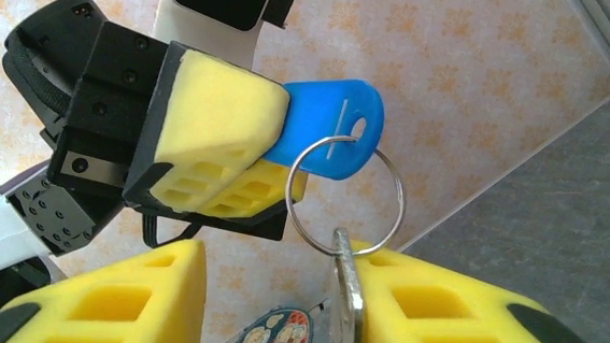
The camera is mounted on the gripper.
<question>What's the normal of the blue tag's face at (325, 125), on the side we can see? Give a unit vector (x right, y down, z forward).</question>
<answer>[-0.77, -0.25, -0.59]</answer>
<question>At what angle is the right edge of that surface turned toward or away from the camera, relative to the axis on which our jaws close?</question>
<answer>54° toward the camera</answer>
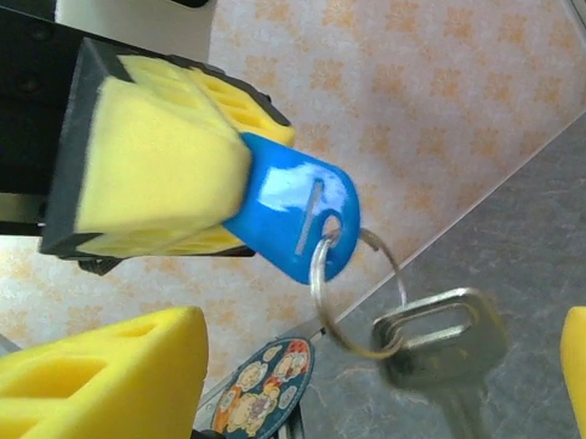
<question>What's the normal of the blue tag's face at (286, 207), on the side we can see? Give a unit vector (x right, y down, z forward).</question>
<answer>[-0.77, -0.08, -0.63]</answer>
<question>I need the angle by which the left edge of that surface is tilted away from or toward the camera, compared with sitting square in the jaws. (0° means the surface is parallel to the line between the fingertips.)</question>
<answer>40° away from the camera</answer>
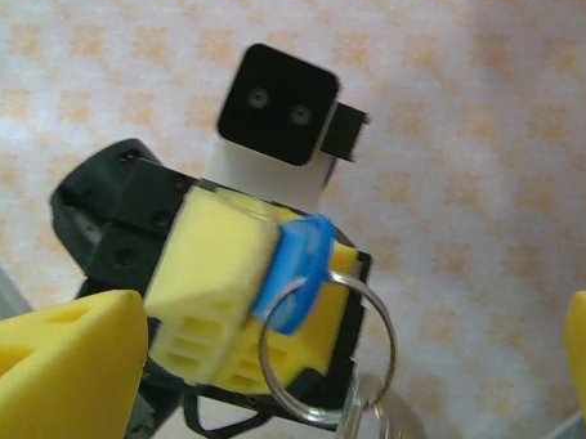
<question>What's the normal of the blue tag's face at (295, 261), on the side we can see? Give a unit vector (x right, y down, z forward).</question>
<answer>[-0.92, -0.35, -0.20]</answer>
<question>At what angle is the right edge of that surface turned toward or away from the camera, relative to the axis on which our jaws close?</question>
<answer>63° toward the camera</answer>
